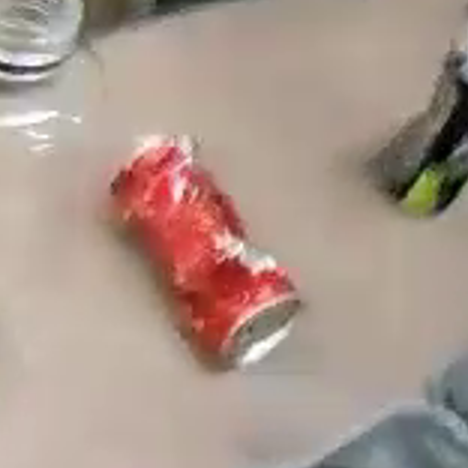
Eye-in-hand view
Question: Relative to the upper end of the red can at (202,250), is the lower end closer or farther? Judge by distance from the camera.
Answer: Closer.

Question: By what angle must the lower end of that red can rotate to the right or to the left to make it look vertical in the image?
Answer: Turn it 33 degrees left.

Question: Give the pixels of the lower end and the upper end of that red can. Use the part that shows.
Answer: (269,350) and (136,149)

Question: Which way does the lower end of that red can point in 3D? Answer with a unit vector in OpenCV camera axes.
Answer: [0.51, 0.74, -0.44]

